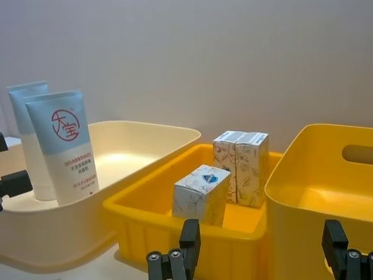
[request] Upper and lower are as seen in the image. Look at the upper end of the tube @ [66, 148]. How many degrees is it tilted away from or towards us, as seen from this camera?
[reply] Towards by 5°
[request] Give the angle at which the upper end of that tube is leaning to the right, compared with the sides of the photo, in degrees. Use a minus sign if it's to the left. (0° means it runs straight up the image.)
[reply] -14
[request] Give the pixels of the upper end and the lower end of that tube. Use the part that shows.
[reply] [52, 92] and [79, 200]
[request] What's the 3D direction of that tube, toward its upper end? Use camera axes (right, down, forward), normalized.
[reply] (-0.15, -0.98, -0.12)
